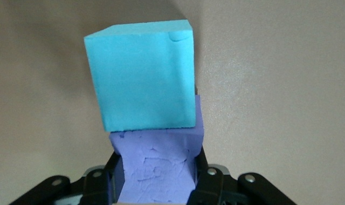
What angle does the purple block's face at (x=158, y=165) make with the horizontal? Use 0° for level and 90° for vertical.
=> 3°
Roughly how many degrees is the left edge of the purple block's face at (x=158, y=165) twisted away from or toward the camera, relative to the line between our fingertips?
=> away from the camera by 2°
